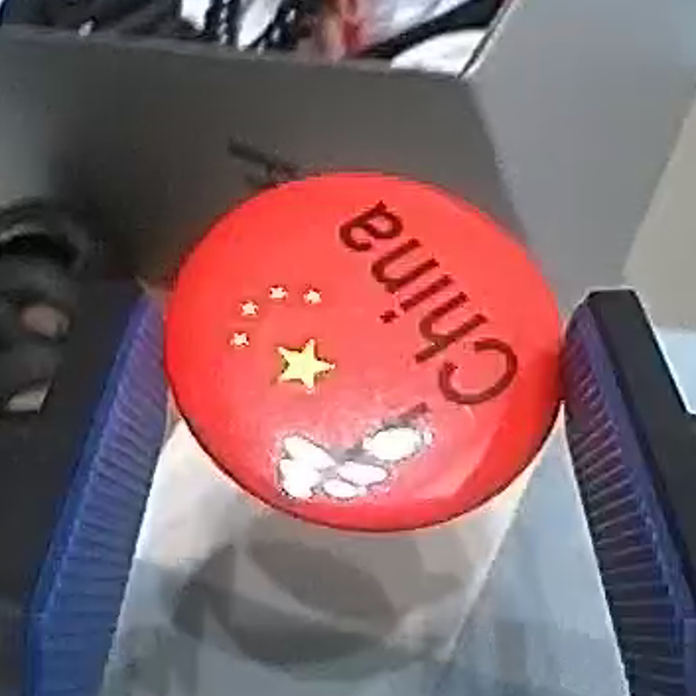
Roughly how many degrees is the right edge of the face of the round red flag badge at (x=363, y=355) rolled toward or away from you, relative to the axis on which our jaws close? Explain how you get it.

Normal (right, down, forward): (0.08, -0.40, -0.91)
Line between the fingertips: (1.00, 0.00, -0.02)
Result: Away from me by 5 deg

